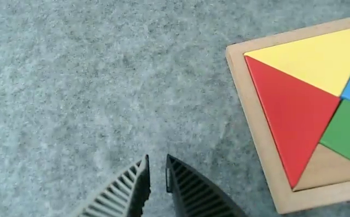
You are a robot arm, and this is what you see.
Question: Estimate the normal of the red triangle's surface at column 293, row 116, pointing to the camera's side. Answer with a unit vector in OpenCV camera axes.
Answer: (-0.10, -0.43, -0.90)

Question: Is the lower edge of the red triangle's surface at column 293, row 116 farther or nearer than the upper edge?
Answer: nearer

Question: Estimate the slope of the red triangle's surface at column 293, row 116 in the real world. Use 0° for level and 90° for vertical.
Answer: 1°

